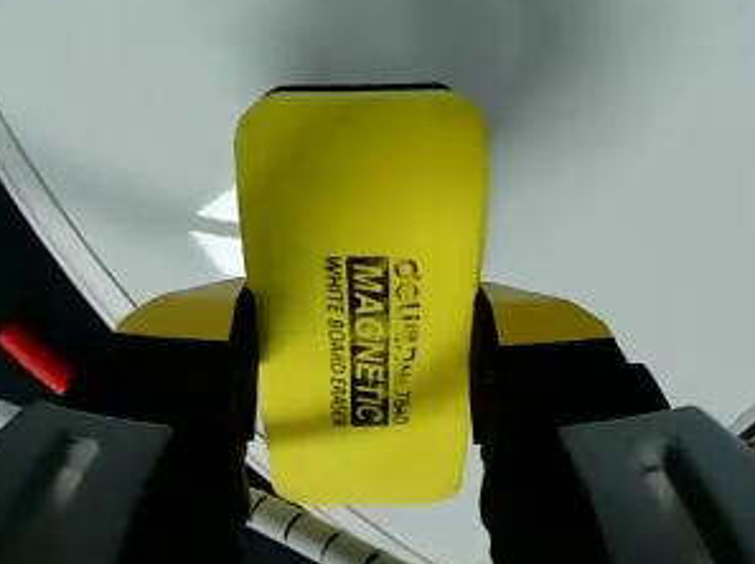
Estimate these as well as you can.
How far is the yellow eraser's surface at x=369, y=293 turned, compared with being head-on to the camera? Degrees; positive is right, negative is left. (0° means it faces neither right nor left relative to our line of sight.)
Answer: 0
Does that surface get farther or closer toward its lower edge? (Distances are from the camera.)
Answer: farther
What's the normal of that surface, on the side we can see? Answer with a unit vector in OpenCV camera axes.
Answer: x=0.01, y=0.42, z=-0.91
